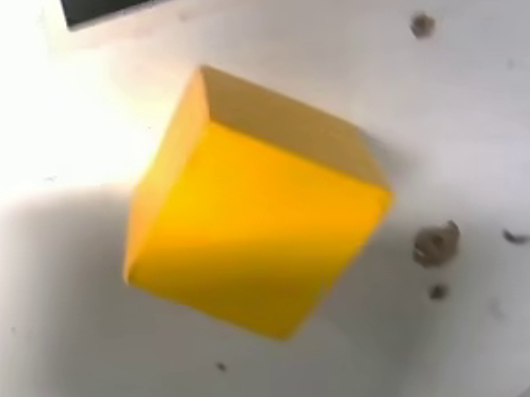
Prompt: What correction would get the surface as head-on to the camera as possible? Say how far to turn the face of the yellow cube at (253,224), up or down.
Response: turn it 27 degrees up

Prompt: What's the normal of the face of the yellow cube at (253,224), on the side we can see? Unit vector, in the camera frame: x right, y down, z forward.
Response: [0.12, 0.42, -0.90]

